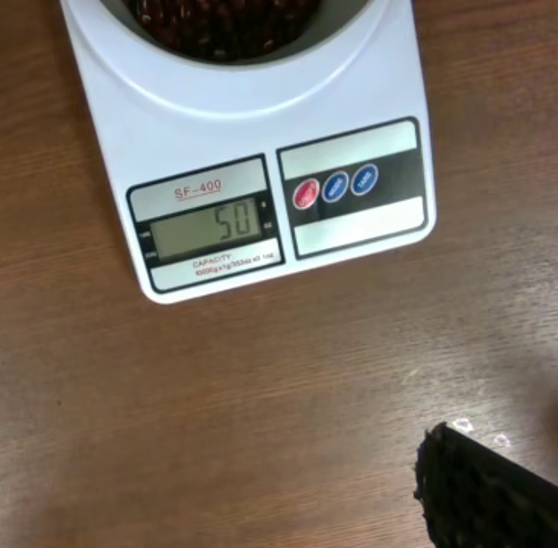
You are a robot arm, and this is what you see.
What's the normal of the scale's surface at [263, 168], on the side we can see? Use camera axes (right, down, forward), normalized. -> (0.20, 0.28, -0.94)
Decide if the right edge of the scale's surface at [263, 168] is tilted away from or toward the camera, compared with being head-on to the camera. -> Away from the camera
